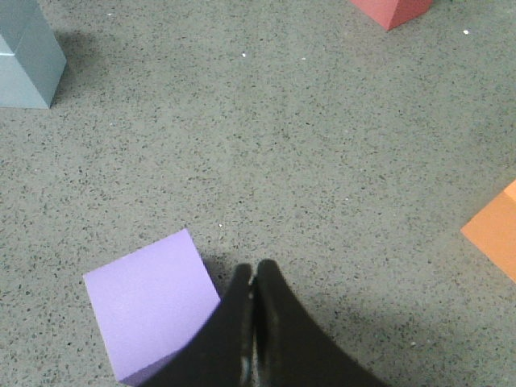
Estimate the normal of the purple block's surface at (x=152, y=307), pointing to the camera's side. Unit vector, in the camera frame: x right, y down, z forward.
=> (0.04, -0.47, -0.88)
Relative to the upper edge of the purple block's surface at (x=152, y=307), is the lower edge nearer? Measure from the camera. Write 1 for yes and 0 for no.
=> 1
